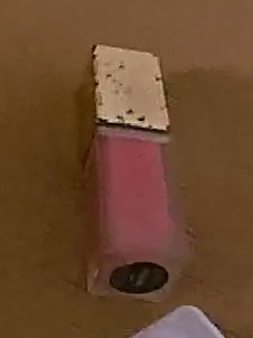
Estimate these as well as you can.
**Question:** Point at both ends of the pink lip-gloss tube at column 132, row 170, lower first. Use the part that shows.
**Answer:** column 140, row 298 and column 125, row 44

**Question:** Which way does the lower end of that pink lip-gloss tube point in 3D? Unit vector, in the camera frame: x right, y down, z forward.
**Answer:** [0.04, 0.76, -0.65]

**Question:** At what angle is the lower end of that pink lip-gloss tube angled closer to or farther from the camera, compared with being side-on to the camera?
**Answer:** Closer by 42 degrees.

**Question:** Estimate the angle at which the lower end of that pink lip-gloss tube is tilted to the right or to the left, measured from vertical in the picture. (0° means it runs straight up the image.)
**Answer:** Right by 3 degrees.

